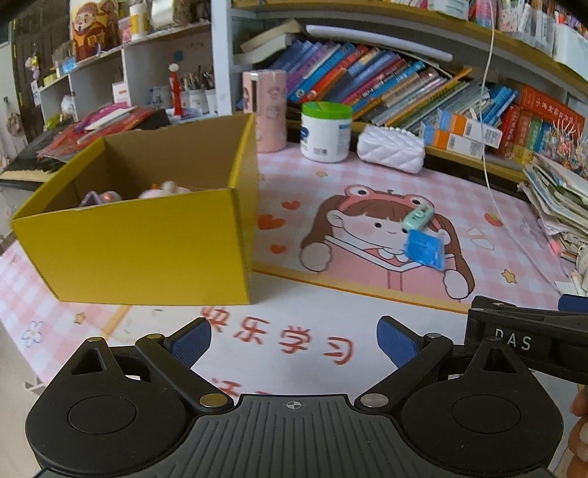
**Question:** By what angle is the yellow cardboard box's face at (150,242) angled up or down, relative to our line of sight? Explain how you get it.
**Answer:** Normal (right, down, forward): [0.08, 0.64, -0.76]
Result: 43° down

